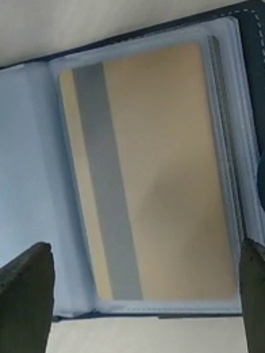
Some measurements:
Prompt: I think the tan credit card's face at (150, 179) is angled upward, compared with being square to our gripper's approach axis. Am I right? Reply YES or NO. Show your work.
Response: Normal (right, down, forward): x=-0.44, y=0.15, z=-0.88
Fingers: x=0.03, y=-0.76, z=0.65
Result: YES

